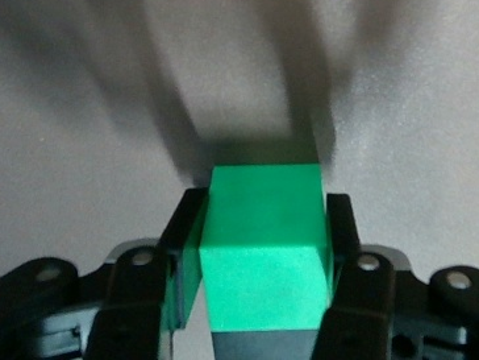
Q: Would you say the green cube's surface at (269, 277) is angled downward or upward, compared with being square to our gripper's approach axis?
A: Down.
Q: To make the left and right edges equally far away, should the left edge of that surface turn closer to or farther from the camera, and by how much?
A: Turn it closer to the camera by 2 deg.
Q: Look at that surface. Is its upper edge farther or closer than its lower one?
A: Closer.
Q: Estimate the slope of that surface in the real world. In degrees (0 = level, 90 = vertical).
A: 8 deg.
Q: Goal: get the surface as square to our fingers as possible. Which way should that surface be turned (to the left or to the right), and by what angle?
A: Turn it left by 1 deg.
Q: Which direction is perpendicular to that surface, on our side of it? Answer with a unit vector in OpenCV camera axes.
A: [-0.08, 0.58, -0.81]
